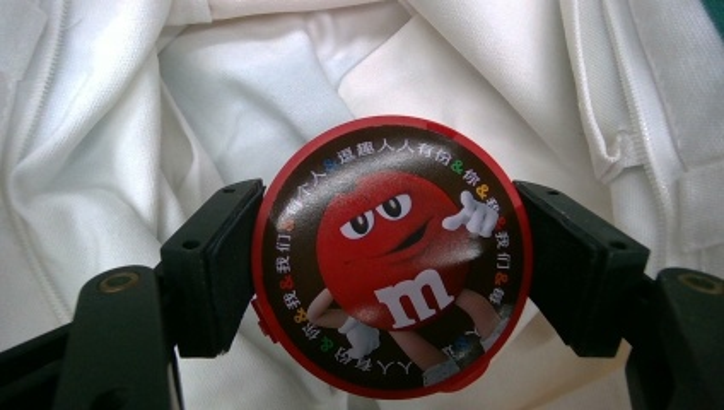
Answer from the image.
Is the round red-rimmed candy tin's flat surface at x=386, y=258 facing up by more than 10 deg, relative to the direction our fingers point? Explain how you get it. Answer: Normal (right, down, forward): (0.02, -0.09, -1.00)
Fingers: (0.00, -0.30, 0.95)
Result: yes
